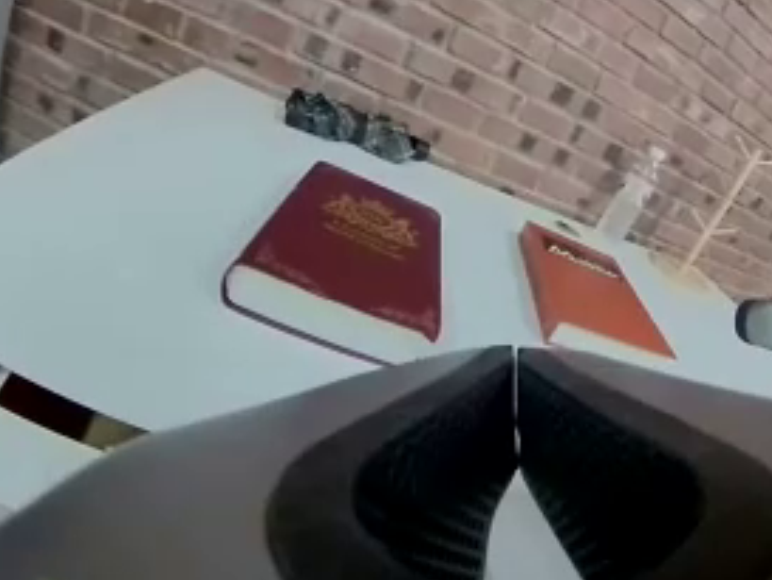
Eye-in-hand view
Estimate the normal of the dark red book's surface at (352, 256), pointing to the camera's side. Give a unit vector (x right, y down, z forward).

[0.35, -0.73, -0.58]

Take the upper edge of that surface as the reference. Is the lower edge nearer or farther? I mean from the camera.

Nearer

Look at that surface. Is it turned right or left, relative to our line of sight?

Right

